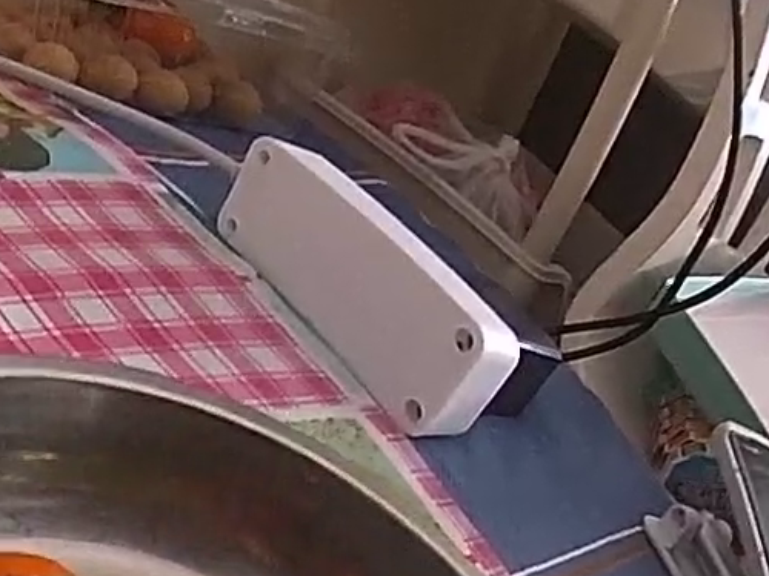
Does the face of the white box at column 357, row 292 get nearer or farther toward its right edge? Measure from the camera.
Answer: Nearer.
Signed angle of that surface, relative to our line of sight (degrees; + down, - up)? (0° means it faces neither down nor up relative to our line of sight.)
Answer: -6
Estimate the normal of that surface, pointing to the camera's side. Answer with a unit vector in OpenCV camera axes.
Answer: (-0.54, -0.10, -0.84)
